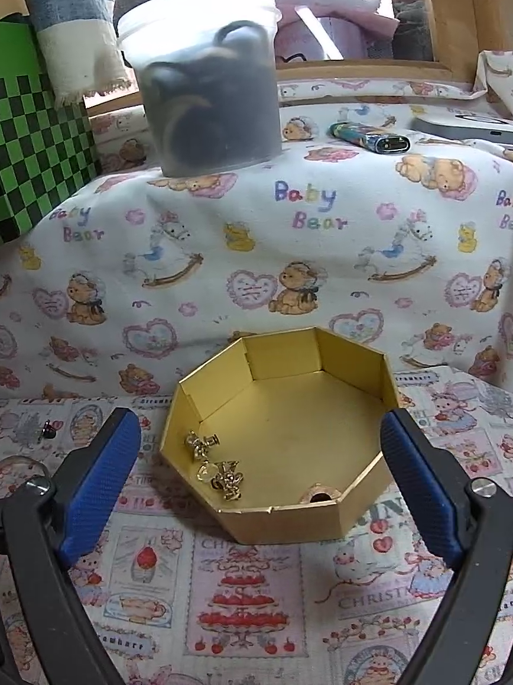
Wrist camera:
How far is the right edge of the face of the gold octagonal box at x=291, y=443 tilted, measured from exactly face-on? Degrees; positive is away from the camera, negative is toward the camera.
-9

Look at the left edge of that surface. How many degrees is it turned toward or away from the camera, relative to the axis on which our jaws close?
away by 11 deg

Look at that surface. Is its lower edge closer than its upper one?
yes

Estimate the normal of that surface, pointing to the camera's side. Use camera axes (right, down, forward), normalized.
(-0.20, -0.77, -0.61)

